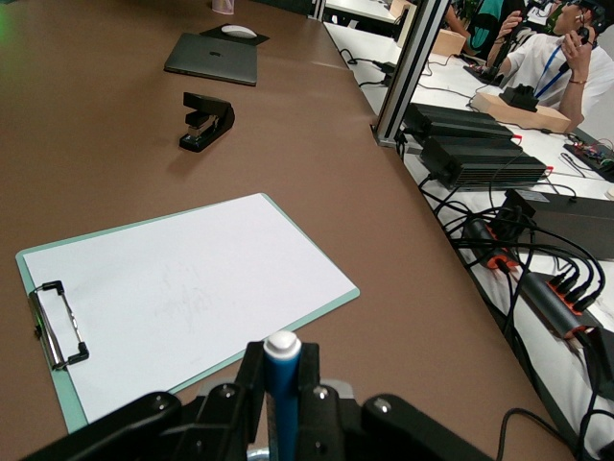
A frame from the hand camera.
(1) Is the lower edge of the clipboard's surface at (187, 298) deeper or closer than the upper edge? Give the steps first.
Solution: Normal (right, down, forward): [0.22, -0.76, -0.62]
Result: closer
